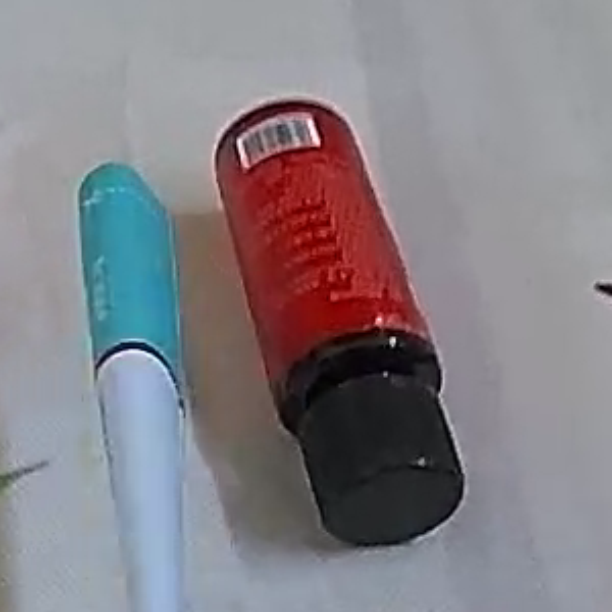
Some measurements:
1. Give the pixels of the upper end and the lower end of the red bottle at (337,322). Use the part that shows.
(264,104) and (406,540)
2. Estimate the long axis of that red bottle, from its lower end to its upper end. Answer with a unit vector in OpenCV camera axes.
(-0.24, -0.77, 0.59)
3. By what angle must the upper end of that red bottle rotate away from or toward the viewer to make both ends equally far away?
Turn it 37° toward the viewer.
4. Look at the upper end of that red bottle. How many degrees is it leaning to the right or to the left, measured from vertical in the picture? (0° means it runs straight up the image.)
18° to the left.
